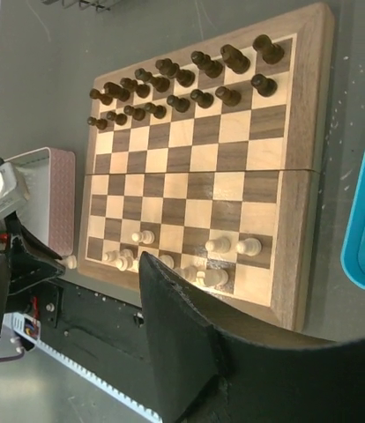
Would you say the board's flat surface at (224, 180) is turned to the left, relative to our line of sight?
yes
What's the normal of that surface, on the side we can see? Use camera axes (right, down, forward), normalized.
[-0.55, -0.07, -0.83]
